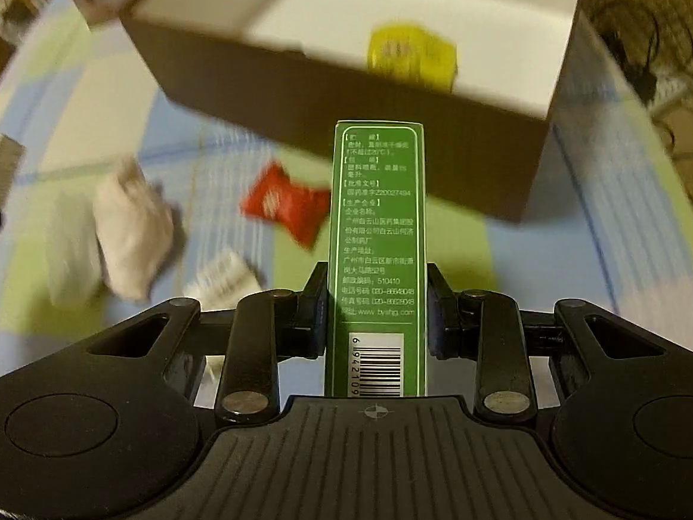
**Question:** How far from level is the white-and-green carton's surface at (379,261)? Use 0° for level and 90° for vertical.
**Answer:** 12 degrees

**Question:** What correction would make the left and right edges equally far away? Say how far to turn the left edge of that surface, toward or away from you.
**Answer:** turn it toward me by 1 degree

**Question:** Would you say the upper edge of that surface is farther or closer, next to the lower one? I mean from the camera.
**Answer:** farther

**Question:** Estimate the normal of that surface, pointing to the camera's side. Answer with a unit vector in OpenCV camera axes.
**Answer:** x=-0.09, y=-0.20, z=-0.98

